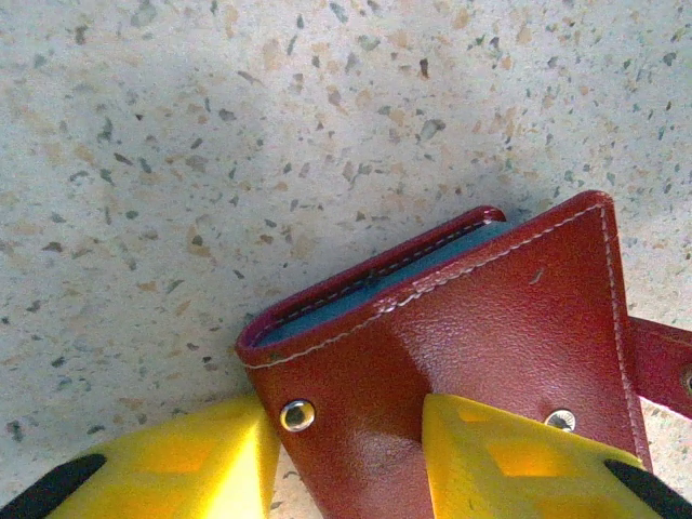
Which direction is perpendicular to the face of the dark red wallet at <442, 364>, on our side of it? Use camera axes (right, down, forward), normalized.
(0.28, 0.25, -0.93)
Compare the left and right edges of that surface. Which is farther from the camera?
The right edge.
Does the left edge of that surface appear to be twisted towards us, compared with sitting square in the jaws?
Yes.
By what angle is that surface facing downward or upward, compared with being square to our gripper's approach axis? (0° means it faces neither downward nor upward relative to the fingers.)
Upward by 12 degrees.
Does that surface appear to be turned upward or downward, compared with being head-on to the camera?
Downward.
